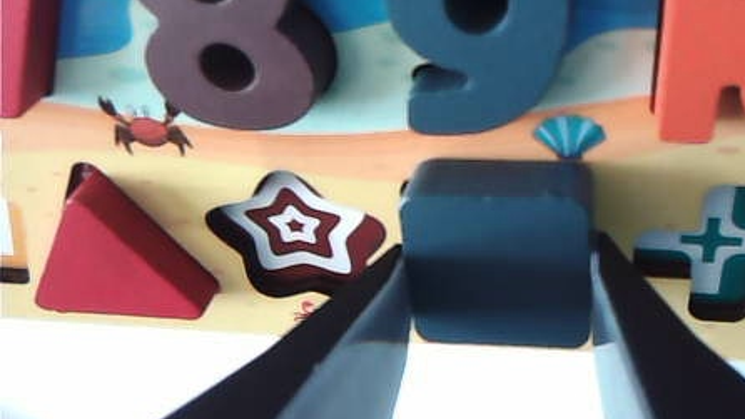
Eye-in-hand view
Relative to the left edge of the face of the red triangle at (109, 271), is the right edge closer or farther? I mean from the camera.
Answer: Closer.
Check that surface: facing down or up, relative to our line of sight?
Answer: Down.
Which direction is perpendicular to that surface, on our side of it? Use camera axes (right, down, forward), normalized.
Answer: x=-0.24, y=0.65, z=-0.72
